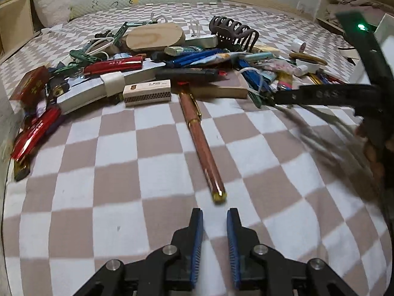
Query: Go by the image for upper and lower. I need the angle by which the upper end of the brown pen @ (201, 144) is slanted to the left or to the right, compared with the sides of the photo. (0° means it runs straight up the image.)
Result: left by 19°
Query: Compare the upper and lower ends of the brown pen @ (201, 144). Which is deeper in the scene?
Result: upper
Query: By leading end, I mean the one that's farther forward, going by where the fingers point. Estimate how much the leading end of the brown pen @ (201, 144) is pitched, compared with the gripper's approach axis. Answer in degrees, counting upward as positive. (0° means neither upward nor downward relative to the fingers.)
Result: 39
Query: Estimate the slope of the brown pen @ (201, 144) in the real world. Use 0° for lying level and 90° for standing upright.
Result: 0°
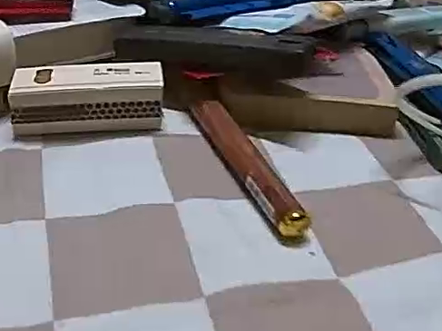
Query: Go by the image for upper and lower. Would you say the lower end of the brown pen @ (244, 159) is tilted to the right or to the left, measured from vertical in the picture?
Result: right
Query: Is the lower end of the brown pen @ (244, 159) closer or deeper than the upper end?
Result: closer
